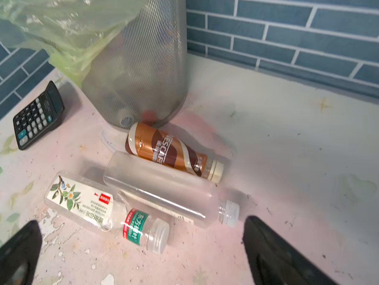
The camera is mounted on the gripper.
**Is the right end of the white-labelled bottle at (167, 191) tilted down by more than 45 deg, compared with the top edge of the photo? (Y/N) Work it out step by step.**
Ends: right (237, 220); left (106, 165)
Result: N

